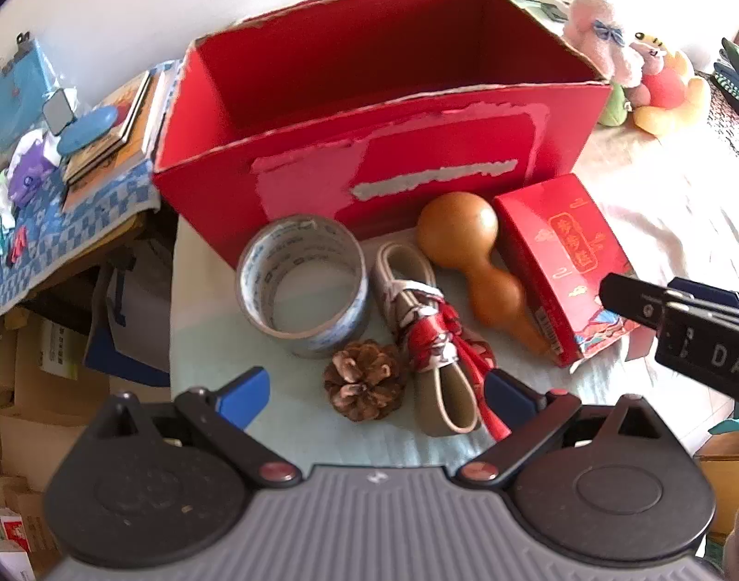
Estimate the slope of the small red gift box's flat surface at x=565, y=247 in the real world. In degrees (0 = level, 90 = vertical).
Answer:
1°
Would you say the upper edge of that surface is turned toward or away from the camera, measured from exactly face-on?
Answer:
Away from the camera
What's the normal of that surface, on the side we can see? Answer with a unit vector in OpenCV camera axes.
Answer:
[-0.10, -0.35, -0.93]
